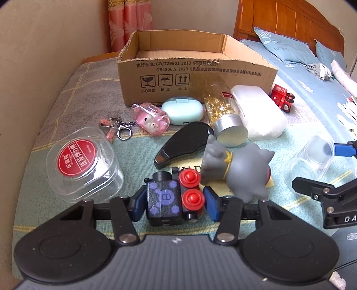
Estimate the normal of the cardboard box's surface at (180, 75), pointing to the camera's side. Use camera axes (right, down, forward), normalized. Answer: (0.16, 0.77, -0.62)
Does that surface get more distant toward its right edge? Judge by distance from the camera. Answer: yes
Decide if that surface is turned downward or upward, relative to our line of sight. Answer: down
